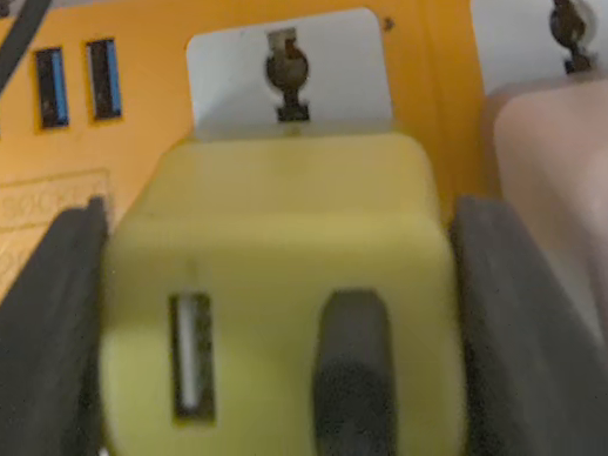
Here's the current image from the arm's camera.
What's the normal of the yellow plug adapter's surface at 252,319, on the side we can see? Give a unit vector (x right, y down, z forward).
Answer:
x=0.04, y=0.29, z=-0.96
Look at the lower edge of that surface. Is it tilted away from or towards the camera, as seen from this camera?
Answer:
away
